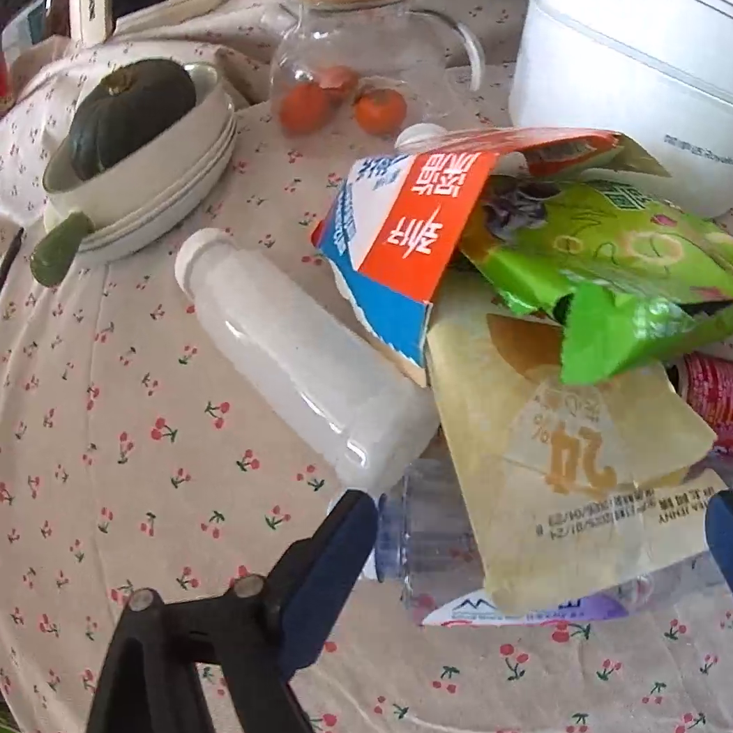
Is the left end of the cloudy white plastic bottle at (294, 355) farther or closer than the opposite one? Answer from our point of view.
farther
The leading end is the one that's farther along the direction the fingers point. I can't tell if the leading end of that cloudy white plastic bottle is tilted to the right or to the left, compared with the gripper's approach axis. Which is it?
to the left
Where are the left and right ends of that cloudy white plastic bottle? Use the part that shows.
(188, 238) and (413, 462)
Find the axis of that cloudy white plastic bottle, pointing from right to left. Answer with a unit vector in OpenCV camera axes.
[-0.70, -0.58, 0.42]
